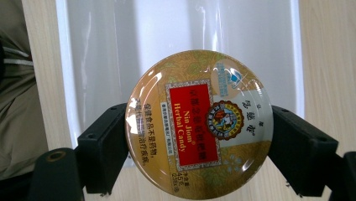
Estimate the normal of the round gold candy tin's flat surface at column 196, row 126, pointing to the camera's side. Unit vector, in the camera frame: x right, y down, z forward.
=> (0.03, -0.01, -1.00)
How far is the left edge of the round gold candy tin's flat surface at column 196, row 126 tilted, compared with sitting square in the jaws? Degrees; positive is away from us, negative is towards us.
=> -1
